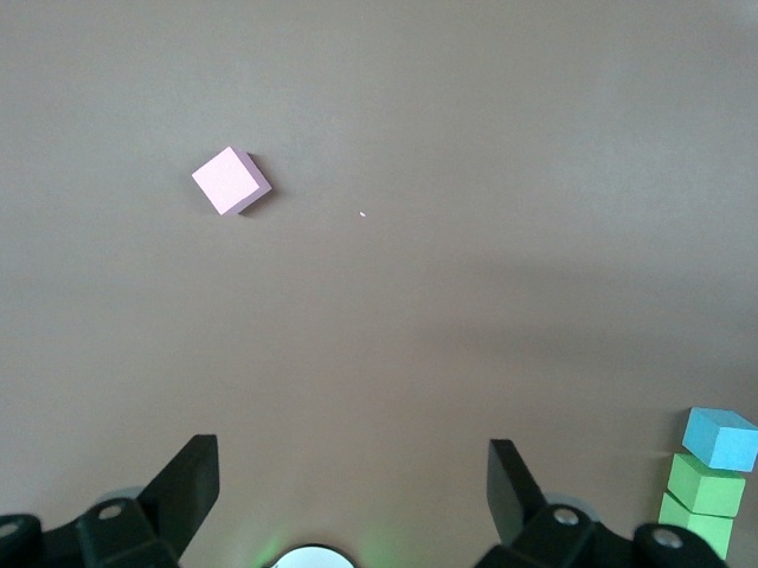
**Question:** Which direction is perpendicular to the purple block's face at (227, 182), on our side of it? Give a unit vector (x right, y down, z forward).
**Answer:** [-0.02, 0.21, -0.98]

